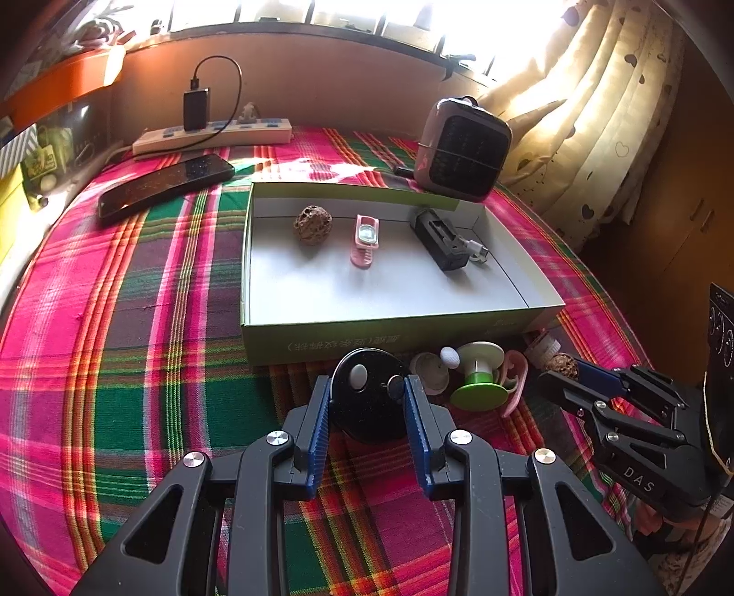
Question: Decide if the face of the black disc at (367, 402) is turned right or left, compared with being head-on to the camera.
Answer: Right.

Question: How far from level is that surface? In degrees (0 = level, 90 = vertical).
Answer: 25°.

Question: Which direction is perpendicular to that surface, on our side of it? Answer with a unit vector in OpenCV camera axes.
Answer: (0.39, -0.29, -0.88)

